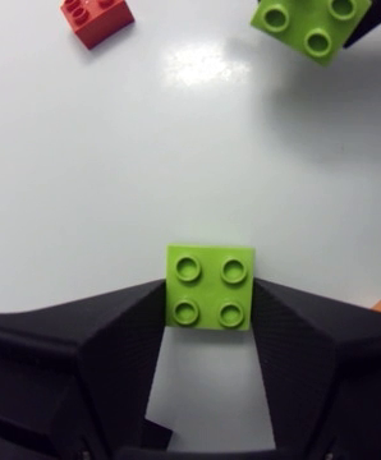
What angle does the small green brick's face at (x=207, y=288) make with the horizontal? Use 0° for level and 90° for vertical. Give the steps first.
Normal (right, down, forward): x=-0.08, y=0.04, z=-1.00
Up: x=-0.15, y=0.00, z=-0.99
Result: 4 degrees

